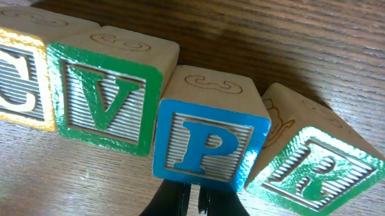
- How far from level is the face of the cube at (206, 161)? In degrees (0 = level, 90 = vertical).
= 1 degree
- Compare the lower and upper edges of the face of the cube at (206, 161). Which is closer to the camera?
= upper
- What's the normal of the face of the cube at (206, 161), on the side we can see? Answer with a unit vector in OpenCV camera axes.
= (-0.06, 0.48, -0.88)
